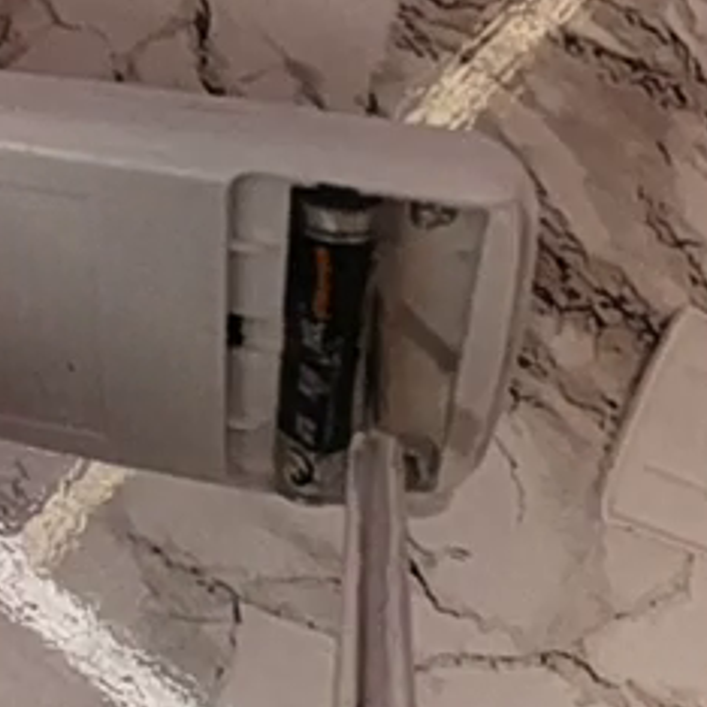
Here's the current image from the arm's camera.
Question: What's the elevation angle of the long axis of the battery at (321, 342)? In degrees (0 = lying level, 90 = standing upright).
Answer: 30°.

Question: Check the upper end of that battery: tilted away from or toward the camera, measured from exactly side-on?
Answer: Toward.

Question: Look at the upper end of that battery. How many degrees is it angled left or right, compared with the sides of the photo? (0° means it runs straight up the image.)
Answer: 5° right.

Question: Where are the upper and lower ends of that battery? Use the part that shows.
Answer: (335, 187) and (307, 498)

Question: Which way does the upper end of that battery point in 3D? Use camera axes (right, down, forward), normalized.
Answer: (0.09, -0.80, -0.59)

